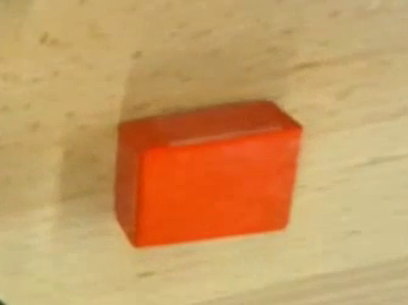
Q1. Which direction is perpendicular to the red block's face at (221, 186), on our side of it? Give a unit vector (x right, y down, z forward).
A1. [0.33, 0.38, -0.86]

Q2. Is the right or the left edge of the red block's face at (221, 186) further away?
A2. Right

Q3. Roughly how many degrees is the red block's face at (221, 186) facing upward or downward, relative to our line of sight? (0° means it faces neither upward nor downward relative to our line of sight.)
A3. 26 degrees down

